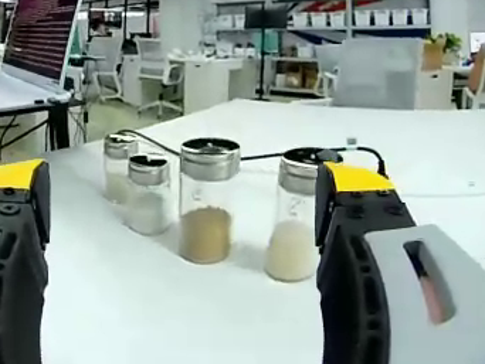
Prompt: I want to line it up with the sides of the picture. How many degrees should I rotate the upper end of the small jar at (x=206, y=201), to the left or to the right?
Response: Turn it 3 deg left.

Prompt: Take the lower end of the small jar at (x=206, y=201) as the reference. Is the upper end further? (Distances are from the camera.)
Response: No.

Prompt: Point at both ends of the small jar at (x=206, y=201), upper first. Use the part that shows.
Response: (x=210, y=138) and (x=202, y=263)

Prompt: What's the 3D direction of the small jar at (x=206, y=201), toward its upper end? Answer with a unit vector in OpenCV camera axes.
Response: x=0.06, y=-0.90, z=-0.43

